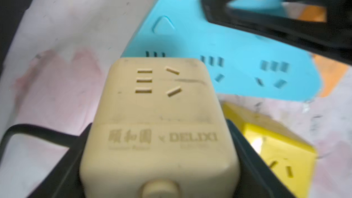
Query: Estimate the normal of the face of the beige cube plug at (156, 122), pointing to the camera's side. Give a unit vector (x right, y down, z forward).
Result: (0.08, -0.67, -0.74)
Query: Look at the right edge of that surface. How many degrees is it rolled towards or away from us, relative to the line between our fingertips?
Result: away by 1 deg
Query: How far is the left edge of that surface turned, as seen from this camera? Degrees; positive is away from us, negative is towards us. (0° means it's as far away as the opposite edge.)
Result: -1
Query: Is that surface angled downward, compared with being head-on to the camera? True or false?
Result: false
